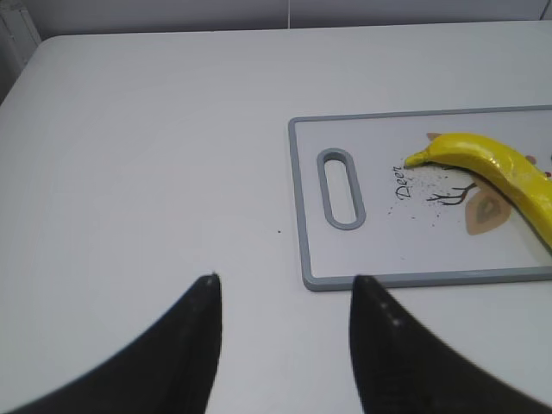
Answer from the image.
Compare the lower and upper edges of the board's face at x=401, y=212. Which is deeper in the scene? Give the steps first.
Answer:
Normal (right, down, forward): (-0.05, -0.63, -0.78)
Result: Upper.
